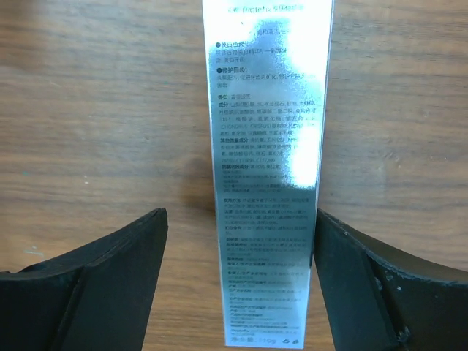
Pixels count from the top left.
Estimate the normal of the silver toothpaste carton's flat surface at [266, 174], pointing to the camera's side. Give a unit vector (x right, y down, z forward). x=-0.09, y=0.35, z=-0.93
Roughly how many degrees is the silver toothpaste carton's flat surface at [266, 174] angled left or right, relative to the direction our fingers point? left by 5°
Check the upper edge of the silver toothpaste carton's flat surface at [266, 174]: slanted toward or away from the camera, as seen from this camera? toward the camera
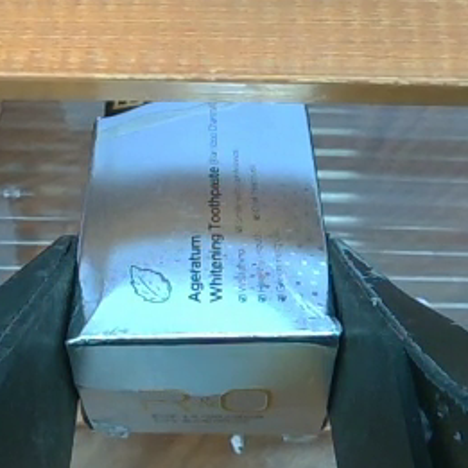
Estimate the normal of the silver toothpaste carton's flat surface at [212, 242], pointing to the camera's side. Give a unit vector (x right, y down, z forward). x=0.03, y=-0.48, z=-0.87
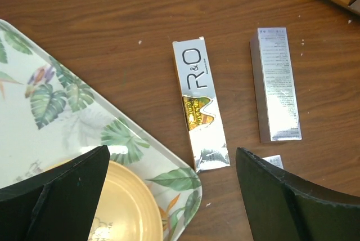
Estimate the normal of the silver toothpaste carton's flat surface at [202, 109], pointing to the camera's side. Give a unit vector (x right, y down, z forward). x=-0.04, y=-0.17, z=-0.98
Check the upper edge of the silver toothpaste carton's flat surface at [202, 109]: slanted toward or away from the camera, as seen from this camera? away from the camera
